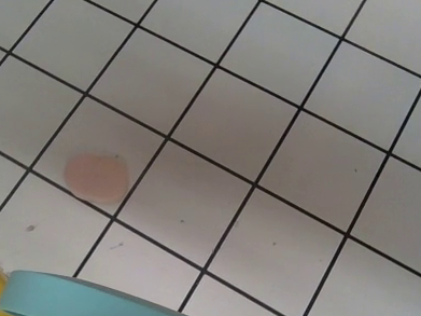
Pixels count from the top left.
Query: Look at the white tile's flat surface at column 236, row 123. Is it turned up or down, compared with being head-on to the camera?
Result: Up
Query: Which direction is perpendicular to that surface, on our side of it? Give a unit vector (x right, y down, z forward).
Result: (0.07, -0.47, -0.88)
